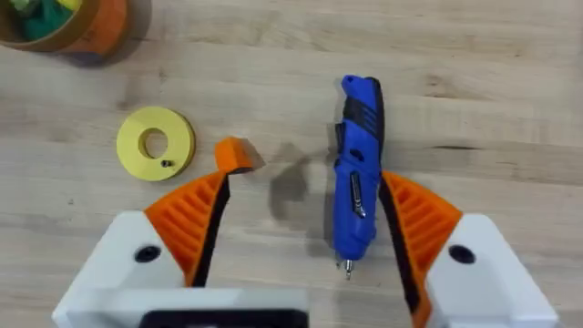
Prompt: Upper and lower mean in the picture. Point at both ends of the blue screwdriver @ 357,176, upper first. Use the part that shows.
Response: 368,76 and 346,278

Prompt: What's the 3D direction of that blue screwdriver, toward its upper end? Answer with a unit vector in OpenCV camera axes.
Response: (0.11, -0.99, 0.03)

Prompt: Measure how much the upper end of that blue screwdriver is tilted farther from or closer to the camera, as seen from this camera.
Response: Farther by 1 degree

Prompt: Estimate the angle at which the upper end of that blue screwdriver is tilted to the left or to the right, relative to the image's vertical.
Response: Right by 6 degrees

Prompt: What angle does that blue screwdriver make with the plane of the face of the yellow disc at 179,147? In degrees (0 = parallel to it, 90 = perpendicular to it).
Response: 2 degrees

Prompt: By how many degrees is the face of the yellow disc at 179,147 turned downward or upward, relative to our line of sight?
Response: Up by 3 degrees

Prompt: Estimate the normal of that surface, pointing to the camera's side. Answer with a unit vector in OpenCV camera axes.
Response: (-0.06, 0.01, -1.00)

